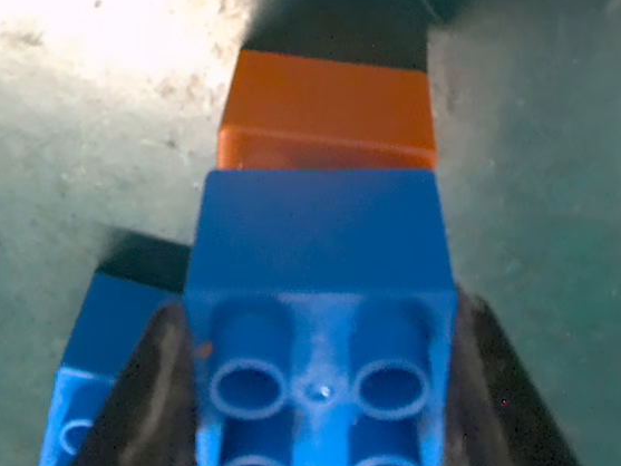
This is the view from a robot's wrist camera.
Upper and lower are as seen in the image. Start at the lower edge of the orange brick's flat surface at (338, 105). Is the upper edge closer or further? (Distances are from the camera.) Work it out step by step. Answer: Normal (right, down, forward): [0.11, -0.65, -0.75]
Result: further
